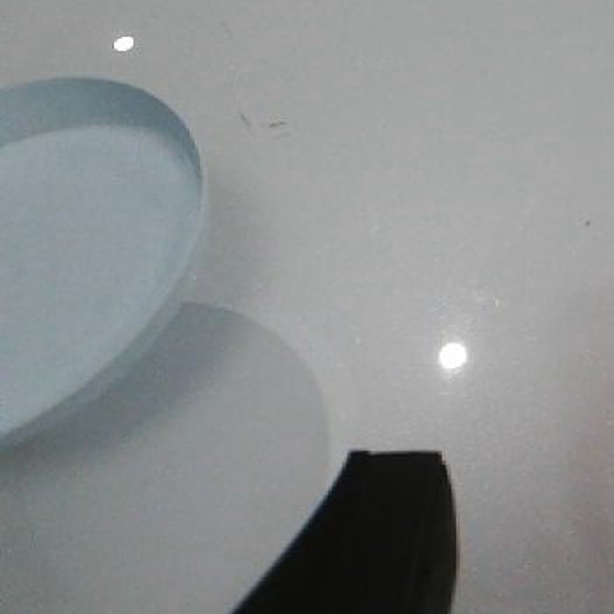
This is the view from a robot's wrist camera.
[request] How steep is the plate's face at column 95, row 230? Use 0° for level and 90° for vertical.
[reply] 14 deg
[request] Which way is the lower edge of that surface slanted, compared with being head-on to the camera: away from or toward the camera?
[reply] toward the camera
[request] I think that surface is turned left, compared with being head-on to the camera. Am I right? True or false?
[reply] true
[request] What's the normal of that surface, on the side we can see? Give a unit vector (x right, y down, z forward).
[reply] [-0.45, -0.33, -0.83]
